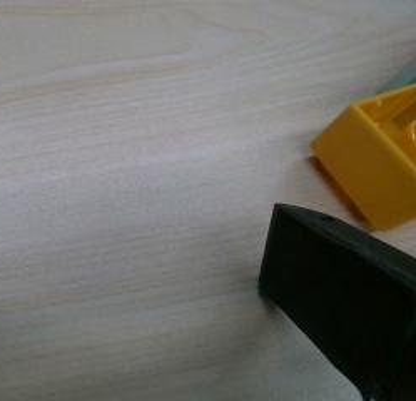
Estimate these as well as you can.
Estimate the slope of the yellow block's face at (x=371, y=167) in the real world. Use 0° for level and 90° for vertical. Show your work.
Normal (right, down, forward): (-0.79, 0.28, -0.54)
Up: (0.32, -0.45, -0.83)
Result: 86°
